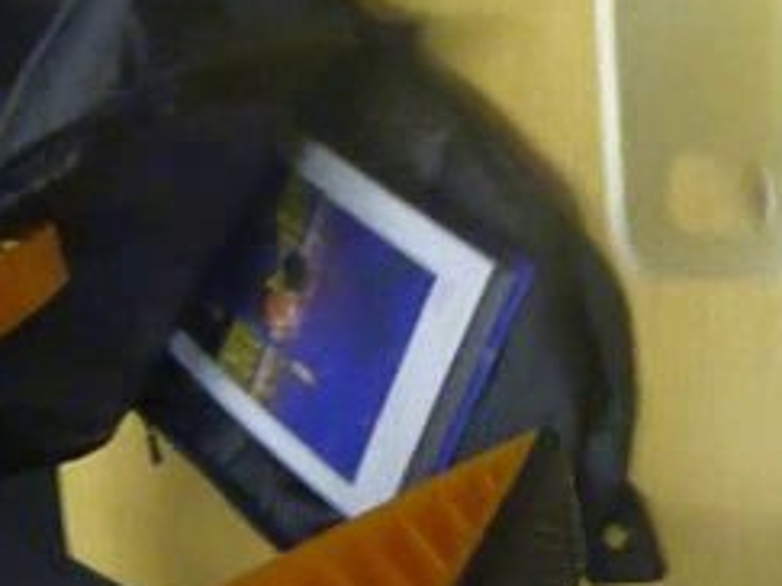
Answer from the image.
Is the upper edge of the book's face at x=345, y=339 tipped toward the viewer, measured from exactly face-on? yep
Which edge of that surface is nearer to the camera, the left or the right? the right edge
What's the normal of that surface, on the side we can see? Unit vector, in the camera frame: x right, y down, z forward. (-0.69, 0.11, -0.71)
